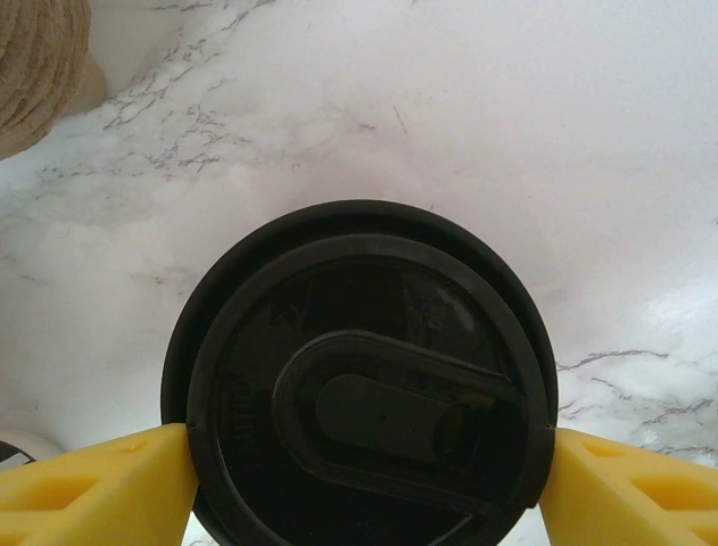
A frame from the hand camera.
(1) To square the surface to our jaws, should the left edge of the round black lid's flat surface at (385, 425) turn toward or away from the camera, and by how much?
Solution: Turn it toward the camera by 2 degrees.
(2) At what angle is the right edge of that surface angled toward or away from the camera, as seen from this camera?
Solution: 0 degrees.
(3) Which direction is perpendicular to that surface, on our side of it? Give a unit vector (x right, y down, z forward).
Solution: [-0.05, 0.03, -1.00]
